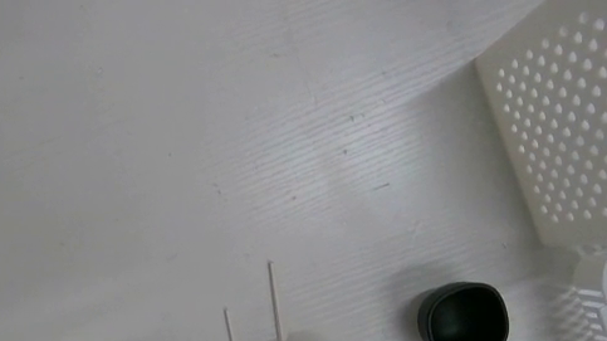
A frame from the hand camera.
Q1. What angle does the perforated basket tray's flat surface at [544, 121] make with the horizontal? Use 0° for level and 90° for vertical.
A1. 89 degrees.

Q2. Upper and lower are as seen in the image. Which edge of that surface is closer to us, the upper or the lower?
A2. The upper edge.

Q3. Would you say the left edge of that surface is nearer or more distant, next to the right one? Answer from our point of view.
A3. More distant.

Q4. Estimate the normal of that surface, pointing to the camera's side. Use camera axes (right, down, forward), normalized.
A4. x=-0.91, y=0.38, z=-0.19

